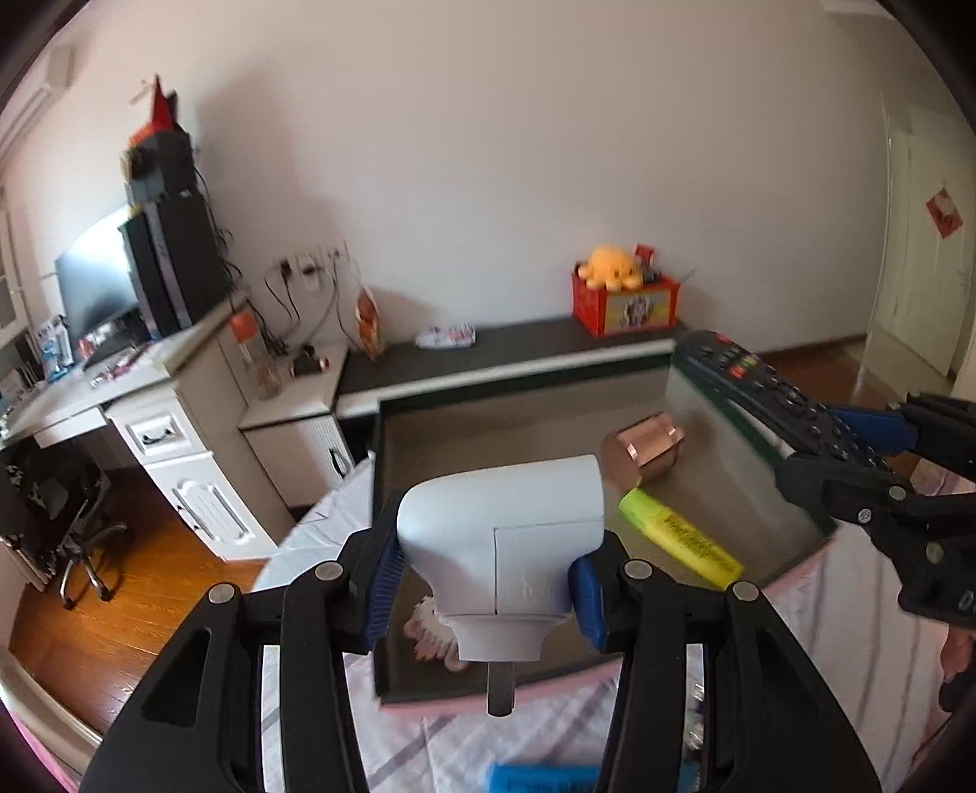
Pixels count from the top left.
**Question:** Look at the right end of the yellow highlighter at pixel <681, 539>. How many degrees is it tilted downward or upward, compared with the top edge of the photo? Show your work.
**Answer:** Ends: right <736, 581>; left <624, 496>
Result: 37 degrees downward

